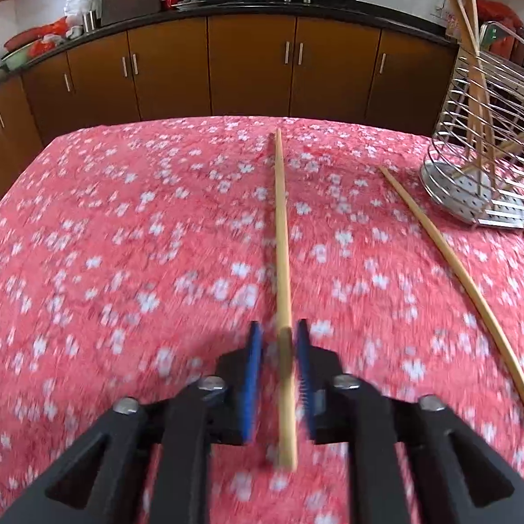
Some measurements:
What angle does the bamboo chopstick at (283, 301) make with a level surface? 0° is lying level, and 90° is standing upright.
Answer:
0°.
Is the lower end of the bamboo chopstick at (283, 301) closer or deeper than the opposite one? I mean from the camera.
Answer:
Closer.
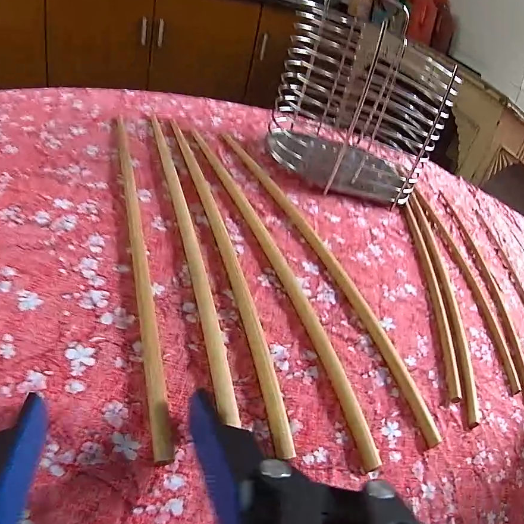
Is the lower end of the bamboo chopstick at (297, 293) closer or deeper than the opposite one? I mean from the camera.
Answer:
Closer.
